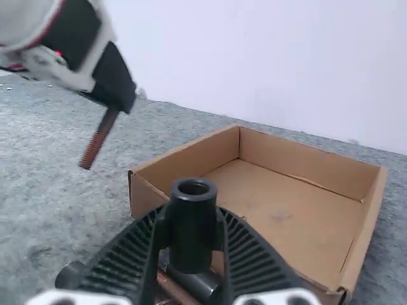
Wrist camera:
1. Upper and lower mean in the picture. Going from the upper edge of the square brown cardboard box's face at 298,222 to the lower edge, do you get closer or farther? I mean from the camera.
closer
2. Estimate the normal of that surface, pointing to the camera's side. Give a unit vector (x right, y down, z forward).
x=0.02, y=-0.88, z=-0.48
